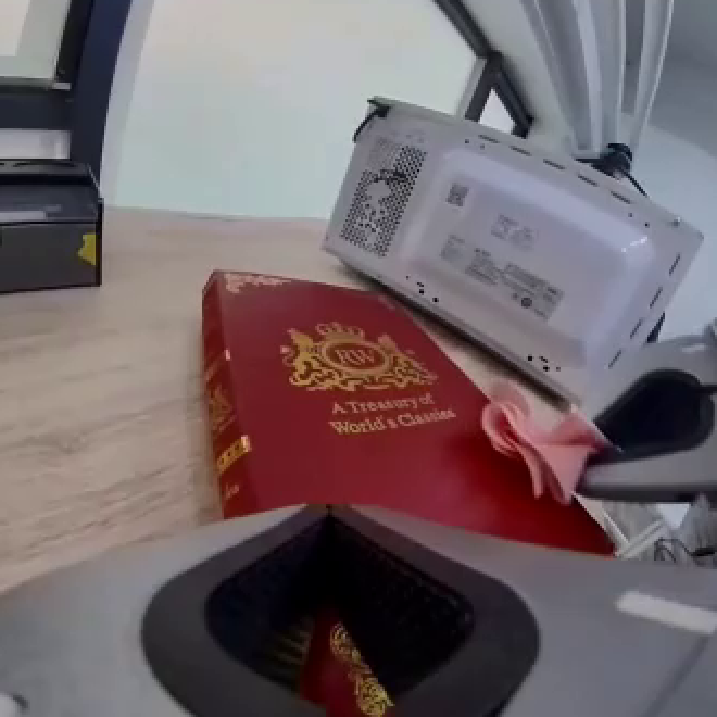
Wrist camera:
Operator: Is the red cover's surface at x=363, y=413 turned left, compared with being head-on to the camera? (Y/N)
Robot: N
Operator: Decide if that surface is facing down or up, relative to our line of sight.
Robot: Up.
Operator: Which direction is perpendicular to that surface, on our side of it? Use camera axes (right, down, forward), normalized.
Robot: [0.36, -0.77, -0.53]
